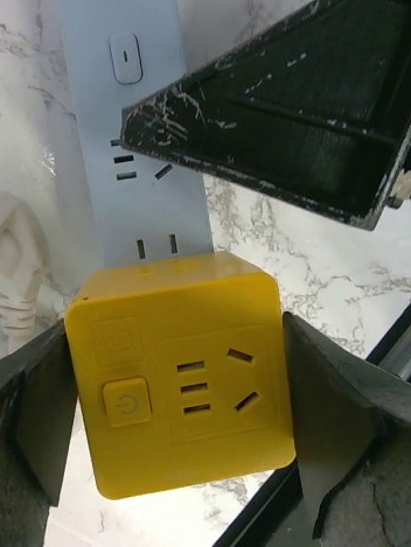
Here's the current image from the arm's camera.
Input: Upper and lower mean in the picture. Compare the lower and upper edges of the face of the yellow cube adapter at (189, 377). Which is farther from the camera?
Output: the lower edge
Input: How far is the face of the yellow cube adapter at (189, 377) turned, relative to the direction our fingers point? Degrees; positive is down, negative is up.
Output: -42
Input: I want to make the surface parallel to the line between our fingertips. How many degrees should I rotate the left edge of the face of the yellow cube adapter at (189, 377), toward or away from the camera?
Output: turn it 5 degrees away from the camera
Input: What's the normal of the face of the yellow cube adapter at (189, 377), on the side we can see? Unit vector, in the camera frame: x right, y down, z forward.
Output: x=0.12, y=0.15, z=-0.98
